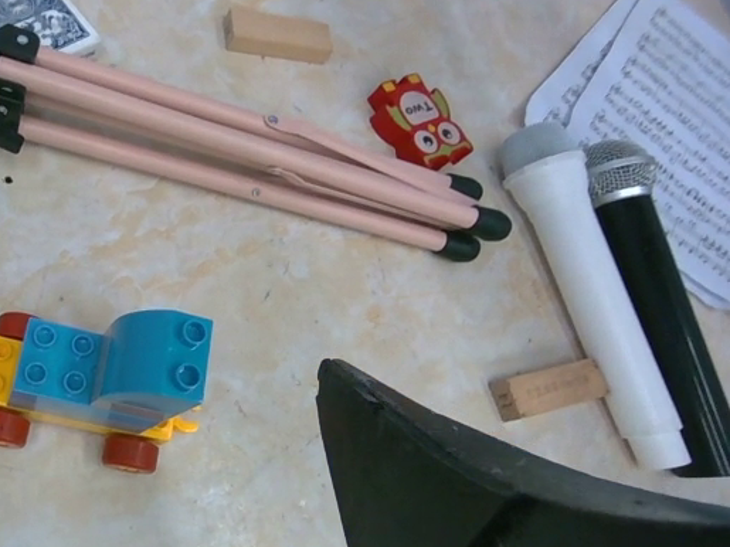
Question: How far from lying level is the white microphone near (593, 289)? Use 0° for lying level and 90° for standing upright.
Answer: 5°

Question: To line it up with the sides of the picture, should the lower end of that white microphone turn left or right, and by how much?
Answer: turn it left by 22°

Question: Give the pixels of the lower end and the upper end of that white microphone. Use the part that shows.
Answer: (667, 469) and (527, 127)

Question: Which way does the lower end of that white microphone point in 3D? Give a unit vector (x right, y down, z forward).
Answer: [0.30, 0.94, -0.13]

